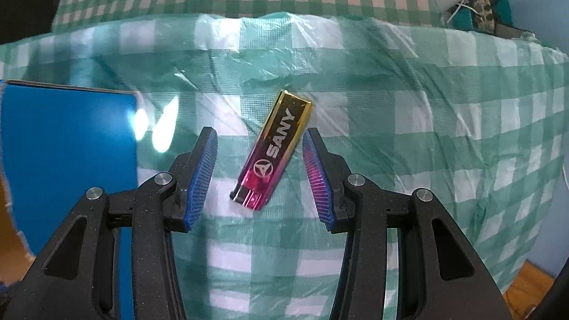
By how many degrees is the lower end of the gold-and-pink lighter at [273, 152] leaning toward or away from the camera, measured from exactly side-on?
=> away by 14 deg
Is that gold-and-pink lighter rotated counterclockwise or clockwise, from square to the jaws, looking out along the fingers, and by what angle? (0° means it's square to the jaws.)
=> clockwise by 25 deg
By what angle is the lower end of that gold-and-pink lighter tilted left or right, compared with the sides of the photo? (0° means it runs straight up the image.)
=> left by 26 deg
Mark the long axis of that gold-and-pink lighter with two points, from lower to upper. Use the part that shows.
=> [245, 207] and [299, 96]
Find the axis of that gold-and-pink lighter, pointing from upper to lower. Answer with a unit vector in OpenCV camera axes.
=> x=-0.42, y=0.87, z=0.24
